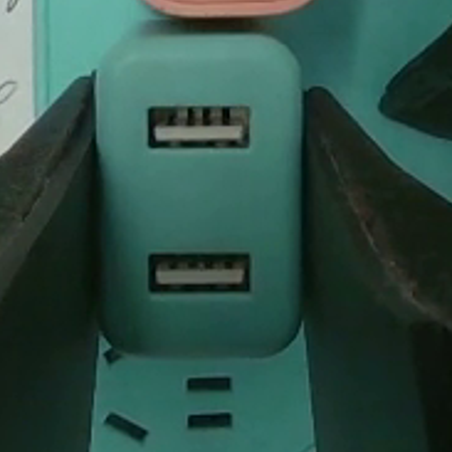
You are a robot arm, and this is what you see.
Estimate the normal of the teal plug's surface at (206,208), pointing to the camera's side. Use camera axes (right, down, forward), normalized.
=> (0.04, 0.26, -0.96)
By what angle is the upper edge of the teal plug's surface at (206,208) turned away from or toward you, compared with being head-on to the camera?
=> 14° toward me
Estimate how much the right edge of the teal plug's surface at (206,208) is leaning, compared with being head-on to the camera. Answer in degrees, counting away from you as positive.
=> 1
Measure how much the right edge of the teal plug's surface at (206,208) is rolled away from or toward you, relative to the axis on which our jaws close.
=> 2° away from me
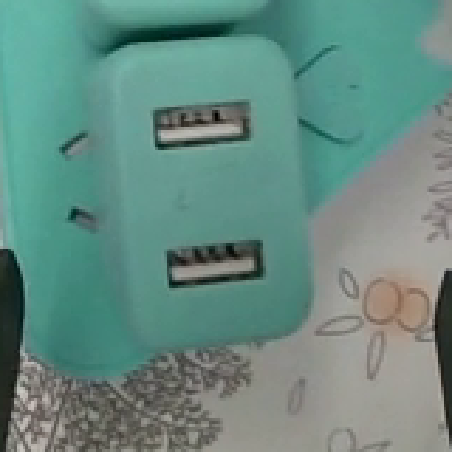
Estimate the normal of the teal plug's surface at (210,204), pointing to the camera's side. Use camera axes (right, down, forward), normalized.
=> (0.18, 0.19, -0.96)
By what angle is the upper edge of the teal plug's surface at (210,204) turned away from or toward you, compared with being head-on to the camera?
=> 10° toward me
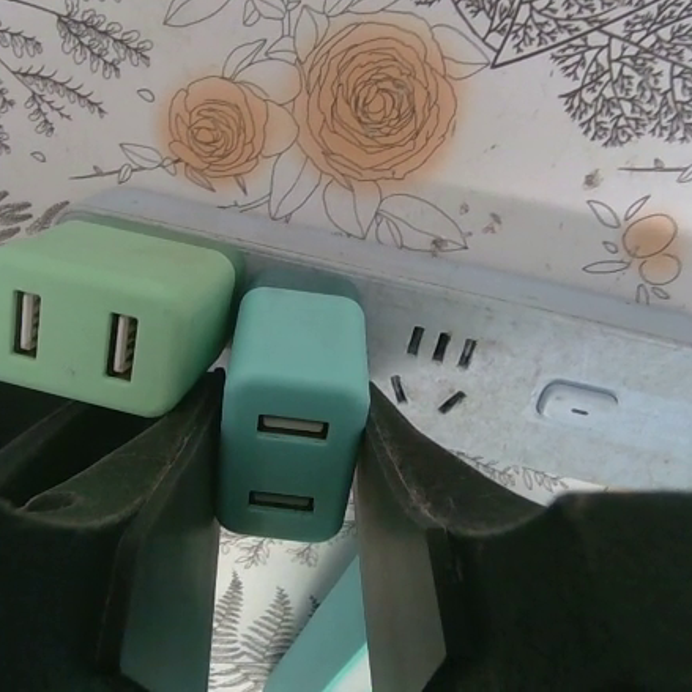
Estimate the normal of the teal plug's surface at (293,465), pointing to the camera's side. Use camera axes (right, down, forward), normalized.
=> (0.05, 0.45, -0.89)
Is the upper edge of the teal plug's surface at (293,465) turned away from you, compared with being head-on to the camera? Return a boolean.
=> false
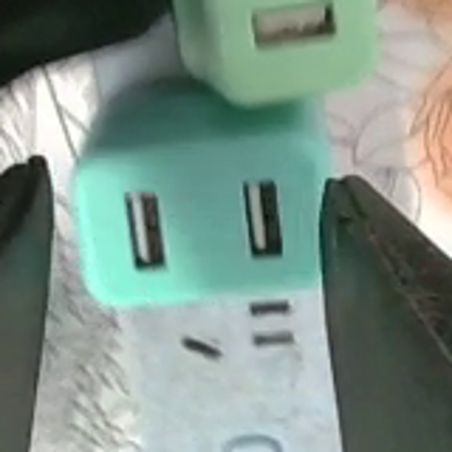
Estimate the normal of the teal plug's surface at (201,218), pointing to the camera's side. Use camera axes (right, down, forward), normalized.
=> (-0.01, 0.30, -0.95)
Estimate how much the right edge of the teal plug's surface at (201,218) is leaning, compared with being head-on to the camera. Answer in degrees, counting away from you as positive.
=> -2
